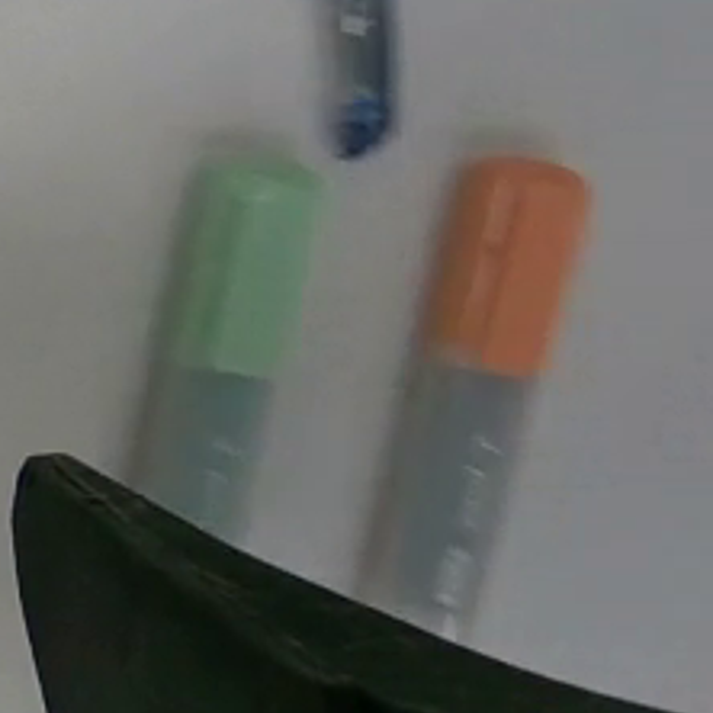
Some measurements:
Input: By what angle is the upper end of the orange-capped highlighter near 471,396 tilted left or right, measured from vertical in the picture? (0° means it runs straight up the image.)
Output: 13 deg right
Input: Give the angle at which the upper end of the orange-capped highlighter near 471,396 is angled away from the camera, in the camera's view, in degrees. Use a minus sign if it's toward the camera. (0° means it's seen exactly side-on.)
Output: -17
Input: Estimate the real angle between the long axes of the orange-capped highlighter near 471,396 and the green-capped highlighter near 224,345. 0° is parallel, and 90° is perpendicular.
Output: 4 deg
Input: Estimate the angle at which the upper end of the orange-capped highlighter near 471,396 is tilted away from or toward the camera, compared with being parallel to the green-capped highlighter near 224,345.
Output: 4 deg toward
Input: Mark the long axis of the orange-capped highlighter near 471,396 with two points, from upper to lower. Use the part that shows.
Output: 527,160 and 415,627
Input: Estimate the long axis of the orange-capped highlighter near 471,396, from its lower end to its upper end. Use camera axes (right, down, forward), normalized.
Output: (0.18, -0.94, -0.28)
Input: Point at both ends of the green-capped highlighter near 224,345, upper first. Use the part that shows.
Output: 265,157 and 182,528
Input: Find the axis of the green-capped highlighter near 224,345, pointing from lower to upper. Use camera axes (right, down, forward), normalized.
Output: (0.22, -0.95, -0.22)
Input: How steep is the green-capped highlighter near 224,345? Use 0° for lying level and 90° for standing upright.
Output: 8 deg
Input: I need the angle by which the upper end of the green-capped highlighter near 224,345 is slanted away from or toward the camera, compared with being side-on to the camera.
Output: 13 deg toward
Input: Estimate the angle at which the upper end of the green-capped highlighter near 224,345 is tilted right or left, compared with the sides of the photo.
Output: 13 deg right
